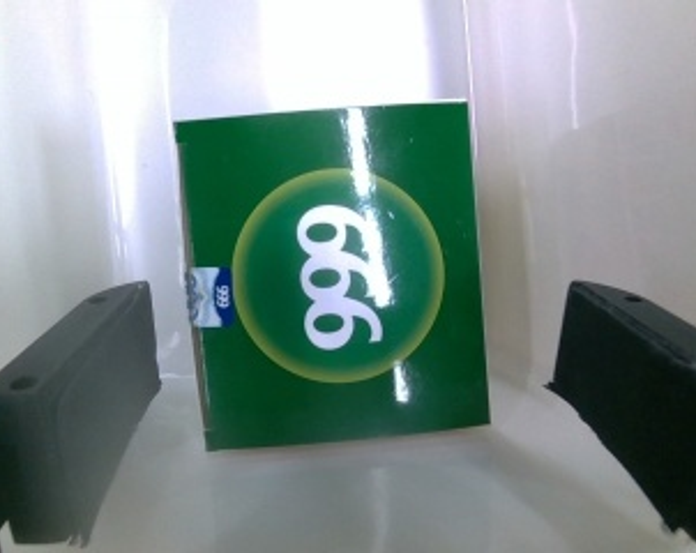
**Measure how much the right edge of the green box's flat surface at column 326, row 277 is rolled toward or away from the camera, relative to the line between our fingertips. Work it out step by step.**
Normal (right, down, forward): (0.09, 0.05, -0.99)
Line between the fingertips: (1.00, 0.01, 0.08)
Result: 1° away from the camera

